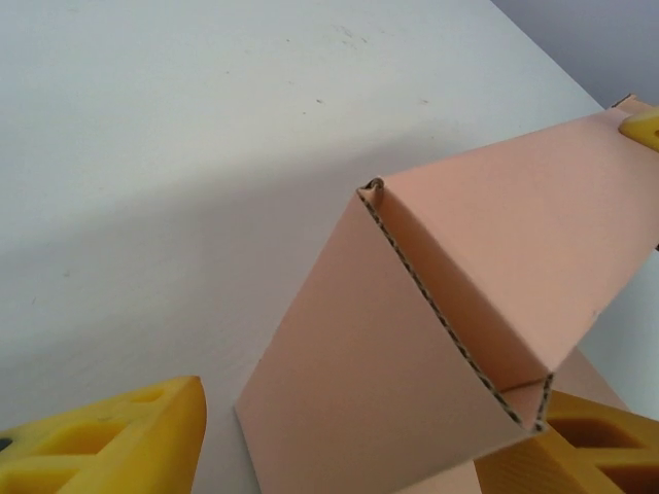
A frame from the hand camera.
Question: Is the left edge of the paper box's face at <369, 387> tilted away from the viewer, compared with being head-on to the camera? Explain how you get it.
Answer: Normal (right, down, forward): [-0.81, 0.13, -0.57]
Result: Yes

